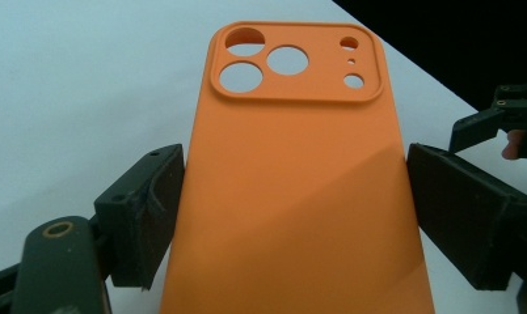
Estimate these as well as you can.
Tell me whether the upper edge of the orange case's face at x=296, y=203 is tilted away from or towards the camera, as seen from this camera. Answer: away
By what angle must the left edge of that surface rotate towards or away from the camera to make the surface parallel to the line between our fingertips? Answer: turn it 2° towards the camera
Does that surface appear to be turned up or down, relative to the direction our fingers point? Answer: up
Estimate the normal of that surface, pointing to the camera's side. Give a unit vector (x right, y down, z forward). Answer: (-0.03, -0.41, -0.91)
